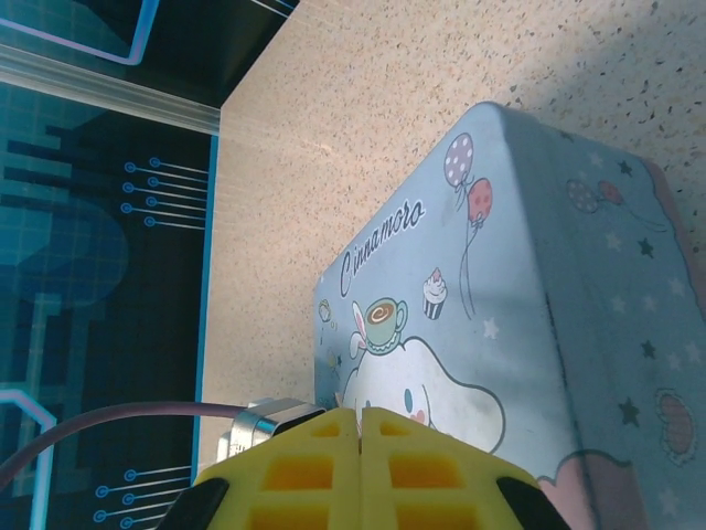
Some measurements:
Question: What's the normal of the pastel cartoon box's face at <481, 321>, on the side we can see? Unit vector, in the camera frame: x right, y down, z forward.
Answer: [-0.89, -0.11, -0.43]

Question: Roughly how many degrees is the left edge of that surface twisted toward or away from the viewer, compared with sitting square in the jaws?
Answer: 62° away

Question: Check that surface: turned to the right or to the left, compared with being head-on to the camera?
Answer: left

